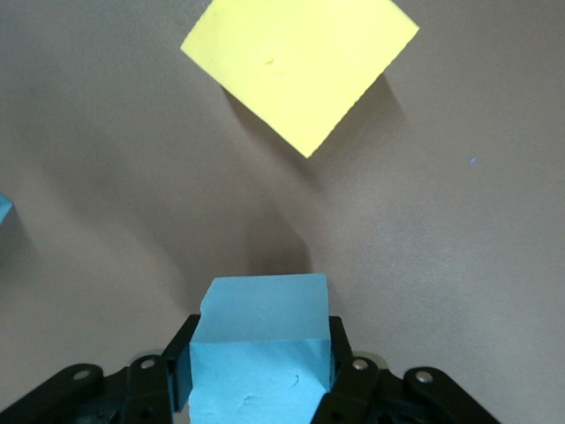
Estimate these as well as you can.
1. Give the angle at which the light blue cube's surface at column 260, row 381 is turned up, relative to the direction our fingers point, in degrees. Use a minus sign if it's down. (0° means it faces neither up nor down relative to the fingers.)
-4
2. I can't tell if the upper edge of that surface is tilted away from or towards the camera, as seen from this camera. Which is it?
towards
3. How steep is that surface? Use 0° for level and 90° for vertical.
4 deg
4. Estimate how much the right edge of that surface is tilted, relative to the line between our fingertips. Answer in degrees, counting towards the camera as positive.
2
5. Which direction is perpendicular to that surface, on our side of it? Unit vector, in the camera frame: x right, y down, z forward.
(-0.05, 0.14, -0.99)
